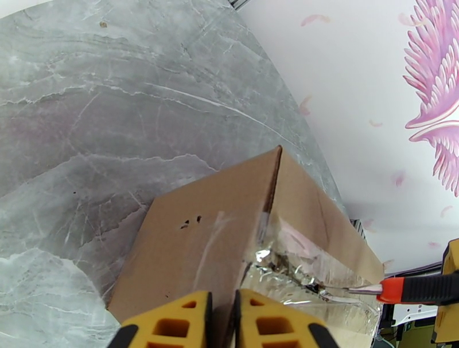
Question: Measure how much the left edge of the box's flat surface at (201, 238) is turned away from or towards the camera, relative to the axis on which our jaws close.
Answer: 48° away

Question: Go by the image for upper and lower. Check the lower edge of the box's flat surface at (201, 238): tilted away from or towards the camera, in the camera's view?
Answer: Towards

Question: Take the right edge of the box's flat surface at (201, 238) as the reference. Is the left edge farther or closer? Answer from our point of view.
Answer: Farther

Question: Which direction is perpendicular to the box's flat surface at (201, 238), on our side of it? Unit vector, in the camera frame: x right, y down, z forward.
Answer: (-0.73, -0.52, -0.45)

